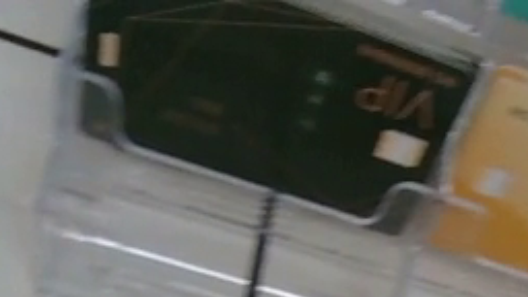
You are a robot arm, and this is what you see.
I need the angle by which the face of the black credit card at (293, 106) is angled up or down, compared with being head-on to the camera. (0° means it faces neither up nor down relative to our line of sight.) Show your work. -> Normal (right, down, forward): (-0.10, 0.49, -0.87)
Result: 27 degrees down.
